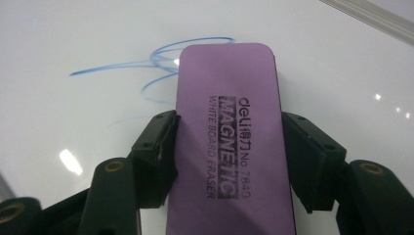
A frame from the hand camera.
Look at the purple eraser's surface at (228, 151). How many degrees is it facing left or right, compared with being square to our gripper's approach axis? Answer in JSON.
{"direction": "left", "degrees": 6}

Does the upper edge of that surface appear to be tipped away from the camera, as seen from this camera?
Yes.

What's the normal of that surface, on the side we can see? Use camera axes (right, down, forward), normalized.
[-0.07, -0.31, -0.95]

